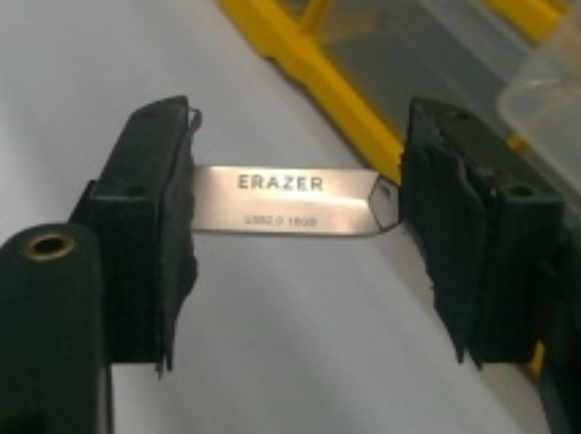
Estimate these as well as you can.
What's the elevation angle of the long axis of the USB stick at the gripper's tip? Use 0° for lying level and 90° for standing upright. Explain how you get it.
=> Ends: right 397,203; left 194,204
Axis, left to right (right, down, forward): [1.00, -0.01, 0.00]
Up: [0.36, -0.54, -0.77]
Result: 21 deg
